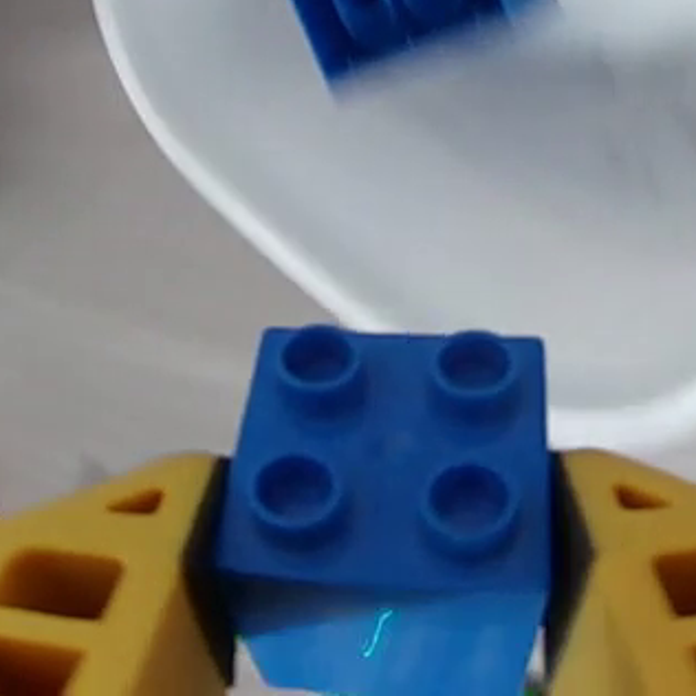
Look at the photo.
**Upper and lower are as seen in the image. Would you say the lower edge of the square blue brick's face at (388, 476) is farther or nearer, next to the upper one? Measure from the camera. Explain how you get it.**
Normal (right, down, forward): x=-0.04, y=-0.61, z=-0.79
Result: nearer

